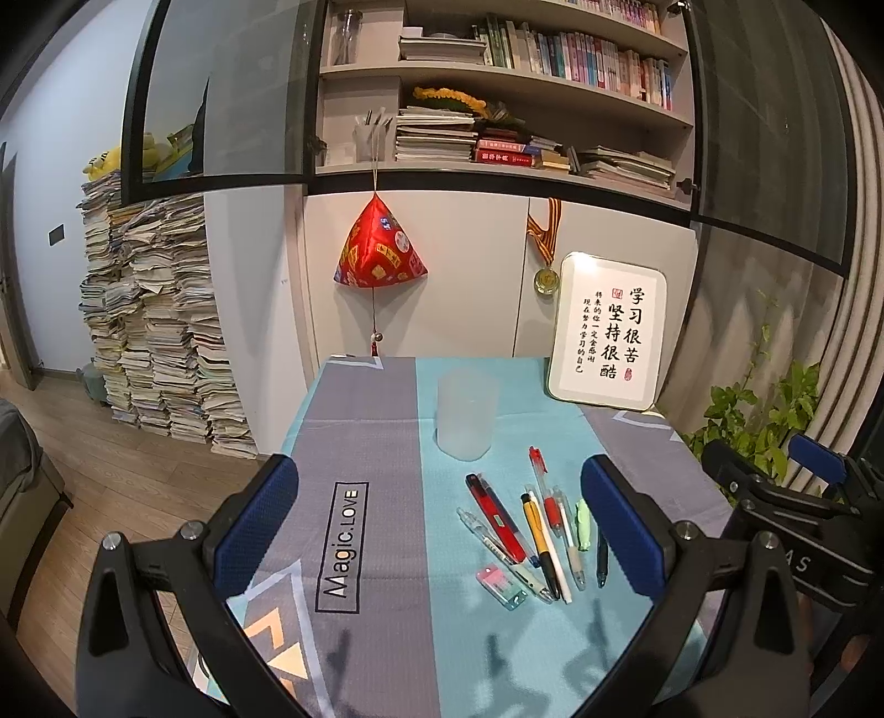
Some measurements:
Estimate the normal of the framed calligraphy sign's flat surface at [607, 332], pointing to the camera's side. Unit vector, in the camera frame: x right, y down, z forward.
[-0.23, 0.03, -0.97]
